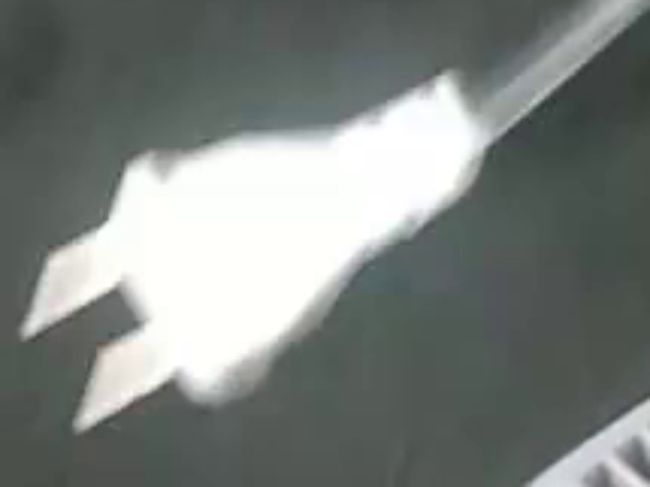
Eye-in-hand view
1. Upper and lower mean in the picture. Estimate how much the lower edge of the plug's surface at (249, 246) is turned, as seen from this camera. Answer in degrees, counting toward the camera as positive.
-2
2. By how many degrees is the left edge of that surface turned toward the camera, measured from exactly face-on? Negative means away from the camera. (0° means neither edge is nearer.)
-28
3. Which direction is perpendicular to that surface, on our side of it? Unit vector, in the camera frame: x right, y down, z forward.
[-0.43, 0.03, -0.90]
